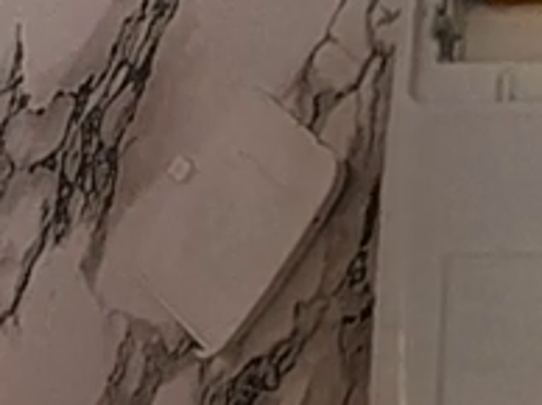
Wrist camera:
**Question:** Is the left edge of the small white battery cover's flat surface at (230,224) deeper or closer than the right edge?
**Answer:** deeper

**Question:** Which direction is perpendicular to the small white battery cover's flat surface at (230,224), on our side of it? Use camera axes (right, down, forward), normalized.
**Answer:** (-0.54, -0.15, -0.83)

